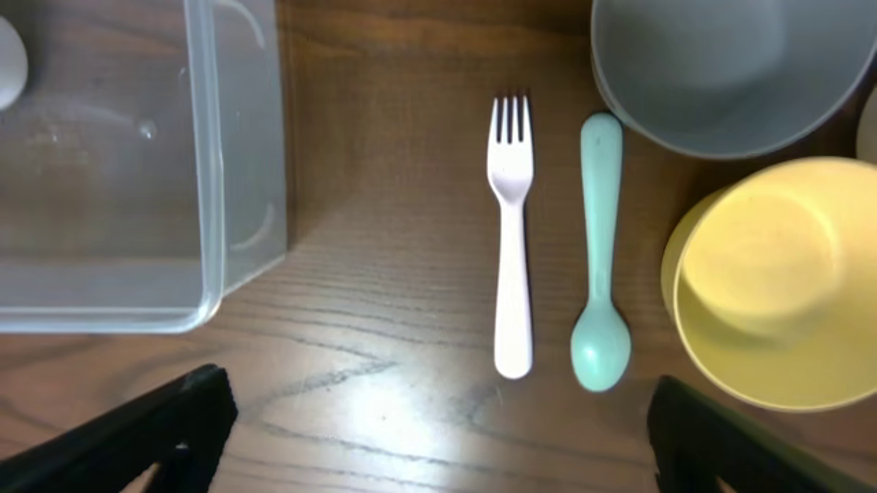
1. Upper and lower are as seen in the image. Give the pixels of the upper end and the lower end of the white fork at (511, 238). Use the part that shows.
(507, 97) and (514, 378)
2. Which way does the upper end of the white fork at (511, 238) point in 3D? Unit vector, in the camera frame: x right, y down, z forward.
x=-0.04, y=-0.99, z=-0.12
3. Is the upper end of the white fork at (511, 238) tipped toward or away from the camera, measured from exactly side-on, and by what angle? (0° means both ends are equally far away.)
Toward the camera by 7 degrees
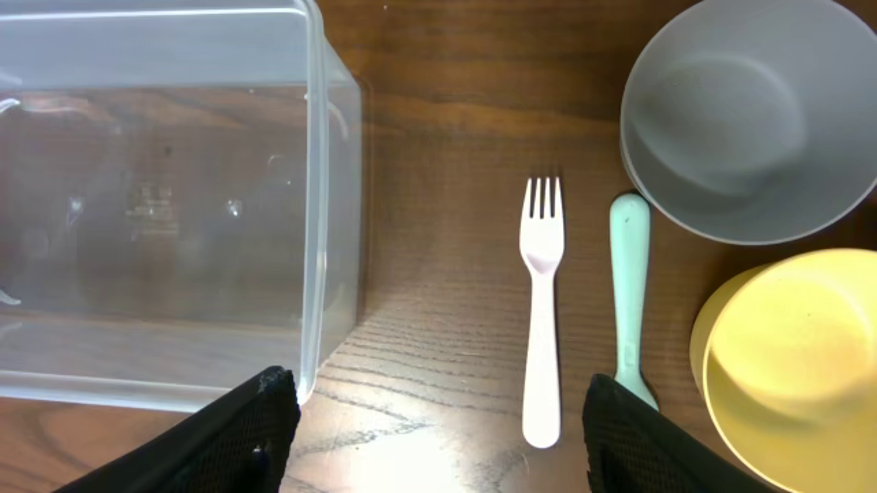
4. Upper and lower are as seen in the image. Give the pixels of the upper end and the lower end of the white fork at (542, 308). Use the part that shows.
(542, 178) and (542, 447)
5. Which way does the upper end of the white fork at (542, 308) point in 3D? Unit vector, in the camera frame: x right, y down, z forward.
x=0.00, y=-1.00, z=-0.01
